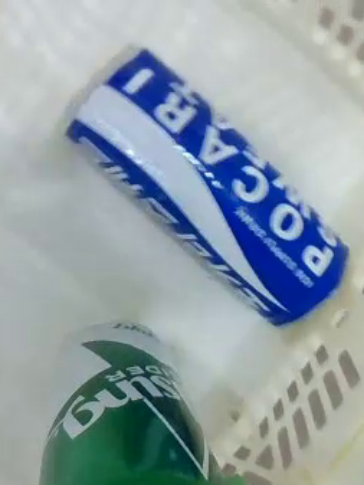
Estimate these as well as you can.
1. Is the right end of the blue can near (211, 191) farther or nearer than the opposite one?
Farther
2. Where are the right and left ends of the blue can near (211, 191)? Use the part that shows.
(319, 305) and (95, 85)
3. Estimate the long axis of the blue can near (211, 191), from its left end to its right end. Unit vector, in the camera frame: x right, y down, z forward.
(0.71, 0.67, 0.20)
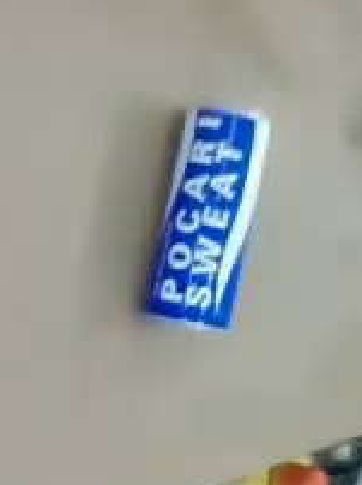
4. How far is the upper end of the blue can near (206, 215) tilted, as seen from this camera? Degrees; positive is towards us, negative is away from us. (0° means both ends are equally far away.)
-6
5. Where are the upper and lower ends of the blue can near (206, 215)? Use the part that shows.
(232, 105) and (180, 325)
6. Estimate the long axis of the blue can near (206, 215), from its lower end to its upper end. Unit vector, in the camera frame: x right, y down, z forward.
(0.24, -0.97, 0.06)
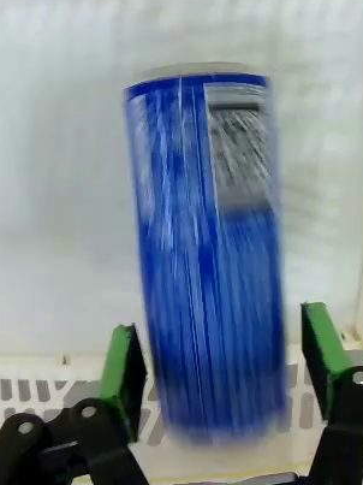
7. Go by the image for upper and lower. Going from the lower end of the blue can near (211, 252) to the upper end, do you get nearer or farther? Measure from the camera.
Nearer
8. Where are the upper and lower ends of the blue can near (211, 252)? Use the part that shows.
(200, 66) and (223, 439)
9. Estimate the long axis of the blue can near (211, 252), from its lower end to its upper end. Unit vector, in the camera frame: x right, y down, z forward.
(-0.07, -0.99, -0.13)
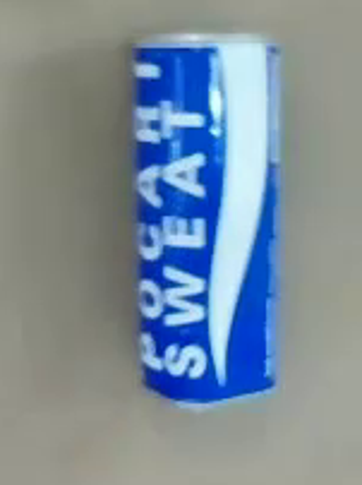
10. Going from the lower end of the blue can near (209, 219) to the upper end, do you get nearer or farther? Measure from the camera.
Nearer
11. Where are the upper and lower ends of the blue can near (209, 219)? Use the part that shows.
(209, 34) and (207, 404)
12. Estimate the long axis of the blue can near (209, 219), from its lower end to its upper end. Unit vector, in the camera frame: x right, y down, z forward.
(0.00, -0.97, -0.23)
